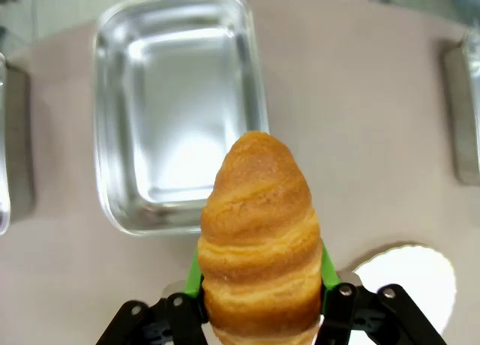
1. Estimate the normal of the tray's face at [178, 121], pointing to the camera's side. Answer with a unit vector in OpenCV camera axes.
(0.07, 0.09, -0.99)
